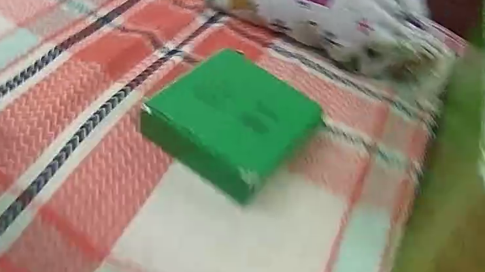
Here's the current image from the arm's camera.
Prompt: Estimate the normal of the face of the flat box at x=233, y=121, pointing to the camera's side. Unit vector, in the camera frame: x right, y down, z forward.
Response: x=0.23, y=-0.68, z=-0.69

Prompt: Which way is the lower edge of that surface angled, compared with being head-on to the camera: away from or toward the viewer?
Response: Toward the viewer.

